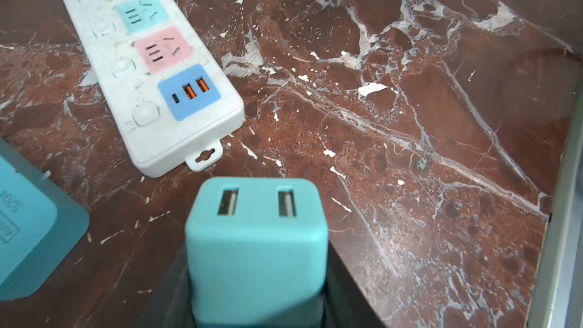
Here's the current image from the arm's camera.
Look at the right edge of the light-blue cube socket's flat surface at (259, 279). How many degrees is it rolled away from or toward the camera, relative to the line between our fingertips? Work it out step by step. Normal (right, down, forward): (0.08, 0.42, -0.90)
Line between the fingertips: (0.99, -0.02, 0.13)
Result: 2° toward
